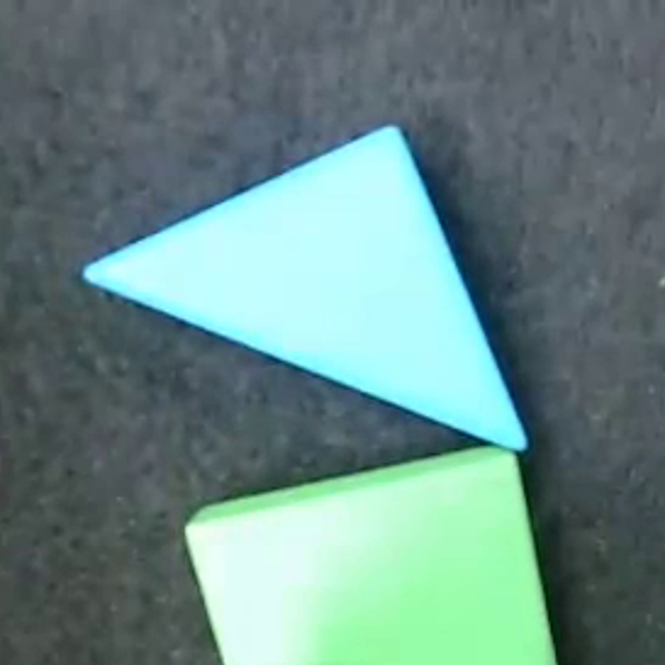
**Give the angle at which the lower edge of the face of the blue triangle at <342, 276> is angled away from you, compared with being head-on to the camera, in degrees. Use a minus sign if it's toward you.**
2

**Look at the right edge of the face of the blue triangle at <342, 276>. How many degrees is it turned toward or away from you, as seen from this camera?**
2 degrees toward.

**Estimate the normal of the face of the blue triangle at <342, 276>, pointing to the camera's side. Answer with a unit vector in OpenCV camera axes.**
[-0.05, 0.08, -1.00]

